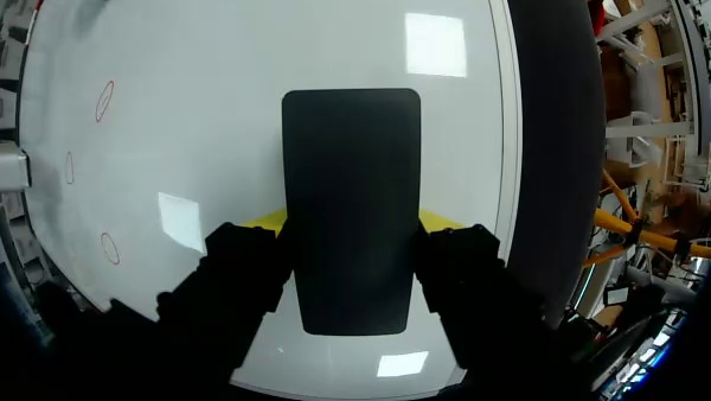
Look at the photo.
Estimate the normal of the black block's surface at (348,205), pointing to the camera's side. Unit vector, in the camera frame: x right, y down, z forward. [0.04, 0.30, -0.95]
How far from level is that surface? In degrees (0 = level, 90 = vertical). 2 deg
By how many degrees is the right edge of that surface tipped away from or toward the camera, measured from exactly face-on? Away by 1 deg
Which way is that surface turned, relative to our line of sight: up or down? Down
